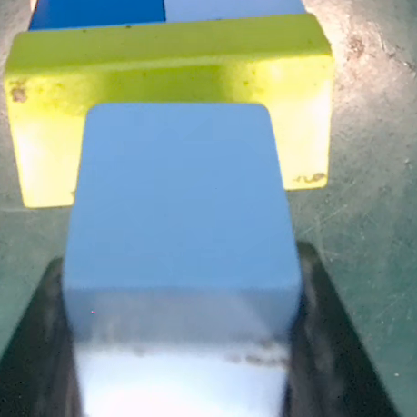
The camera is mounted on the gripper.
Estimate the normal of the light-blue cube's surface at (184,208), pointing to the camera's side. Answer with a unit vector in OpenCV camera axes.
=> [0.02, -0.56, -0.83]
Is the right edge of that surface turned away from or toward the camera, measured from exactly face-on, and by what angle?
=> 0 degrees.
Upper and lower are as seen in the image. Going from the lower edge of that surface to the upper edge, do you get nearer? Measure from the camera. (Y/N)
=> N
